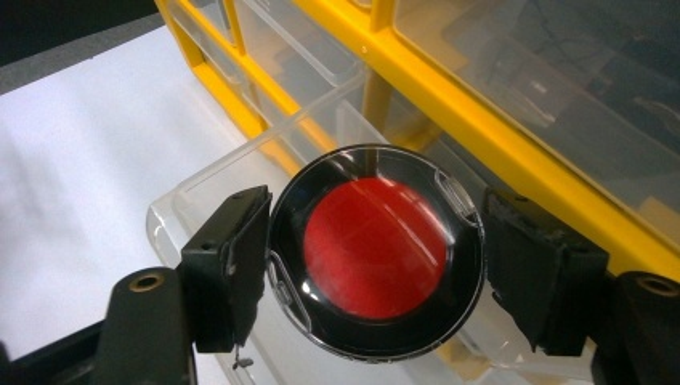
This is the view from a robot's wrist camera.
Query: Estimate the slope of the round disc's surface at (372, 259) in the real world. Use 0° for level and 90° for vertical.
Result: 6°
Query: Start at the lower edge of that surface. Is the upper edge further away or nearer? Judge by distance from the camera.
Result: Further away
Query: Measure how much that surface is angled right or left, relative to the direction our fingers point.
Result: Left by 4°
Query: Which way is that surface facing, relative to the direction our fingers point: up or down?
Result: Up
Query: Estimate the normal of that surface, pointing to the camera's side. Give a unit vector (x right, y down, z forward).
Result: (-0.05, -0.36, -0.93)
